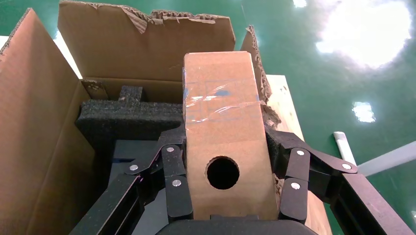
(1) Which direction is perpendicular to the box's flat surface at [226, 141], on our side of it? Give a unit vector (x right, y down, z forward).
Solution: (0.05, -0.35, -0.94)
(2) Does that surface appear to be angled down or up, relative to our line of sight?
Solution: up
